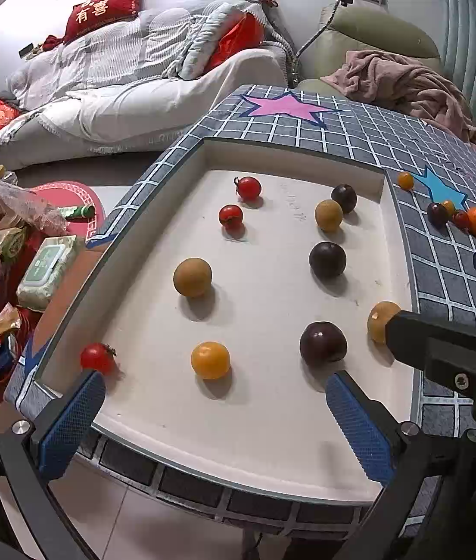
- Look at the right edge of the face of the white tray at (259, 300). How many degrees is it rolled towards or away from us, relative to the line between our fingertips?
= 6 deg towards
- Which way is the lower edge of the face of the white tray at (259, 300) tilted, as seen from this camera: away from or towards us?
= Towards
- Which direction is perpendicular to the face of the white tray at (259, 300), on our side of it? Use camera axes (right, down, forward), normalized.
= (-0.01, -0.59, -0.81)
